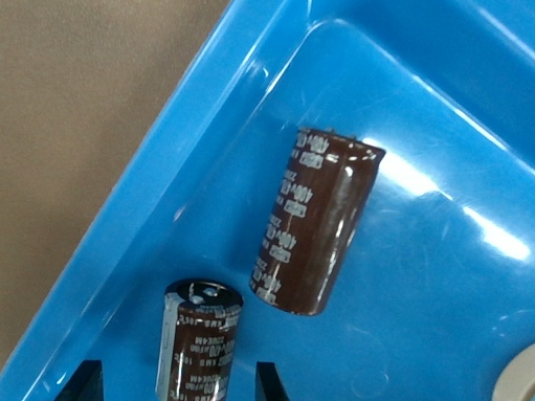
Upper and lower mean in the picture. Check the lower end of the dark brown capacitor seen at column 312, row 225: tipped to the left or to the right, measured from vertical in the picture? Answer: Left
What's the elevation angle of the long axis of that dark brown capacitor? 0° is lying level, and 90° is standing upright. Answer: 0 degrees
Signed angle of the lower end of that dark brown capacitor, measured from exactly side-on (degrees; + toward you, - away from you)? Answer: -12
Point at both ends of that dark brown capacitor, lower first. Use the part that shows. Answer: column 285, row 310 and column 340, row 135
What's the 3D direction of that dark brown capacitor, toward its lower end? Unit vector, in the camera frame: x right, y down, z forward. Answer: [-0.25, 0.95, 0.17]
